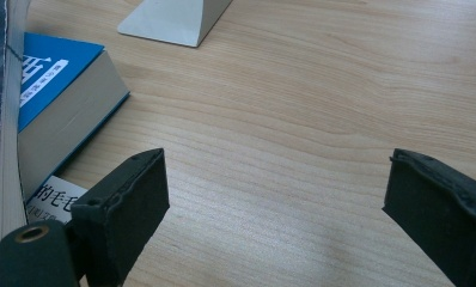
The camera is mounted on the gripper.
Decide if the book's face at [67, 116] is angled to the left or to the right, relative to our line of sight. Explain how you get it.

Normal (right, down, forward): x=0.93, y=0.30, z=-0.21
Result: Right

